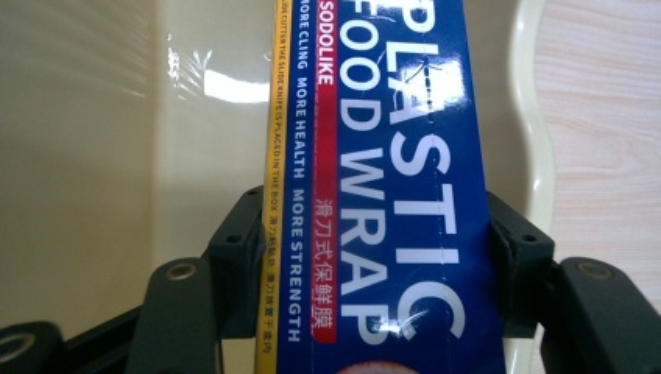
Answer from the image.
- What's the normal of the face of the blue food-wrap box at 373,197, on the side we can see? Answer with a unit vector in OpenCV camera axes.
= x=0.02, y=-0.25, z=-0.97
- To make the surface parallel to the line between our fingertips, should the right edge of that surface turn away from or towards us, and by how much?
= turn it towards us by 1°
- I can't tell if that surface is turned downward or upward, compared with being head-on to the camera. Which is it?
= up
